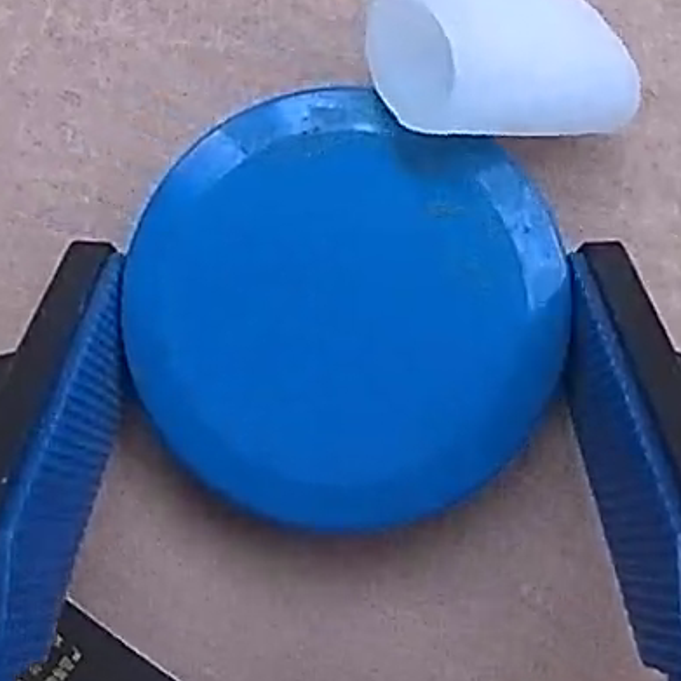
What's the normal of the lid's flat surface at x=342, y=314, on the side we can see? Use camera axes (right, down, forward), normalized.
(-0.05, 0.08, -1.00)
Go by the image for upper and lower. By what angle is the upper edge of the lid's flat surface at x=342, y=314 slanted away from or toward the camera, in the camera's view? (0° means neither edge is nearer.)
3 degrees toward the camera.
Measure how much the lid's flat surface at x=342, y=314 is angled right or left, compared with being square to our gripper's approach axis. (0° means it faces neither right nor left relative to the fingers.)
3 degrees left.
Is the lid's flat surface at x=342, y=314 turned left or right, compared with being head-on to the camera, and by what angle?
3 degrees left.
